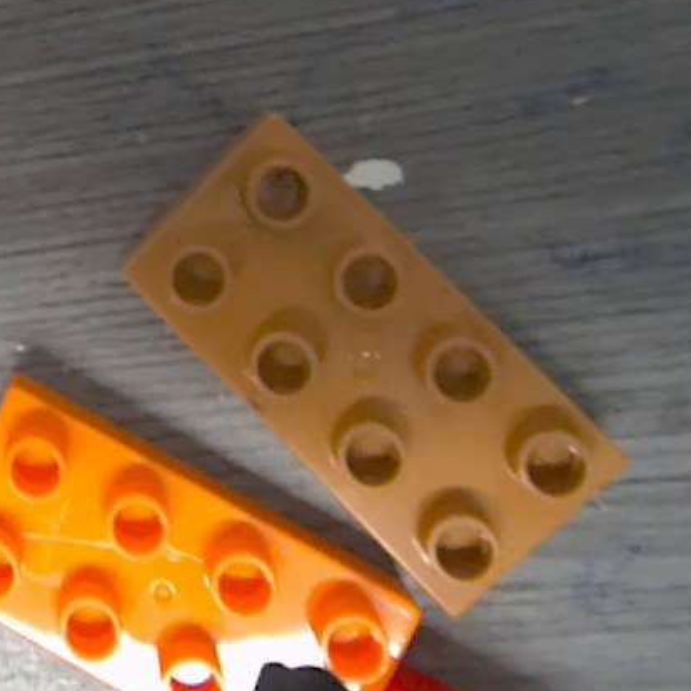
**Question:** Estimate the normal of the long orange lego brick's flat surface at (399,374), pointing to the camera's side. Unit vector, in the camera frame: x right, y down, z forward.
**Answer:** (0.16, 0.20, -0.97)

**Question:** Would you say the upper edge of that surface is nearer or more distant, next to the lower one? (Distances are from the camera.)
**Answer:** nearer

